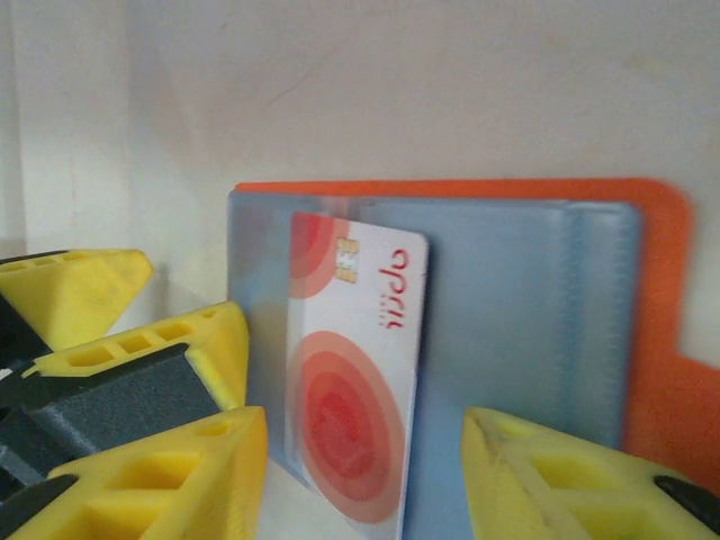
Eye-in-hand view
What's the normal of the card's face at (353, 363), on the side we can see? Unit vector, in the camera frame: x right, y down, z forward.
[-0.70, 0.10, -0.71]
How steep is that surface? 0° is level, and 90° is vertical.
1°
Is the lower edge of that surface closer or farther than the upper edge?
farther
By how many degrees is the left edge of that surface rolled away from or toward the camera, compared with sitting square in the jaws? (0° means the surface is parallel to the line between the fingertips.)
44° away
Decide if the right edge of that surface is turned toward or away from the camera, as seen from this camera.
toward
